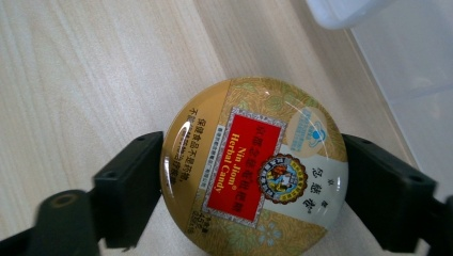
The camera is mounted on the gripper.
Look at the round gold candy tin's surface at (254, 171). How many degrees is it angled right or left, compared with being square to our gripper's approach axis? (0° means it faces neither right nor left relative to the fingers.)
3 degrees left
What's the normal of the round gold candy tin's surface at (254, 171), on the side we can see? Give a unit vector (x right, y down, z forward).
[-0.04, -0.05, -1.00]
